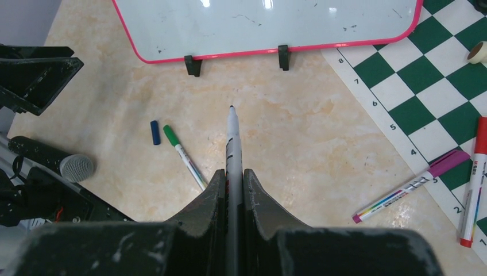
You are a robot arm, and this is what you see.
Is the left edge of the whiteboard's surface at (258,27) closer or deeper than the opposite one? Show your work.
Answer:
Normal (right, down, forward): [-0.33, 0.59, -0.74]
Result: Deeper.
